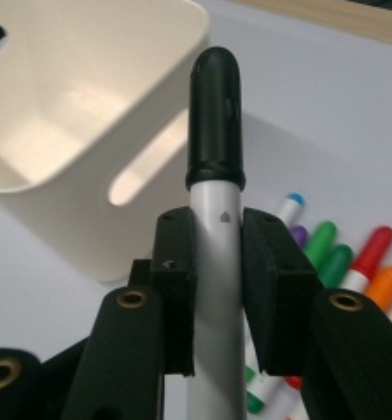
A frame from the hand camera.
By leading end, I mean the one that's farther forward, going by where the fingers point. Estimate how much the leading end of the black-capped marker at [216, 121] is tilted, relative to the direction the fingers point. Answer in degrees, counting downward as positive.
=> -56
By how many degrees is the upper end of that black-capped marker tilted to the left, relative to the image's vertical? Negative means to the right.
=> -1
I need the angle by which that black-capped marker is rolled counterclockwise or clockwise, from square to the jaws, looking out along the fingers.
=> 3° CW
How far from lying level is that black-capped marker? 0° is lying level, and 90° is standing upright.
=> 16°
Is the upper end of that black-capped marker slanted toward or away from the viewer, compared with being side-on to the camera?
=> Away
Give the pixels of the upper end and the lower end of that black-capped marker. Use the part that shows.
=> [218, 46] and [215, 190]
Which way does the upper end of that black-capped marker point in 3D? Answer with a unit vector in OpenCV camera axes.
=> x=0.03, y=-0.96, z=0.28
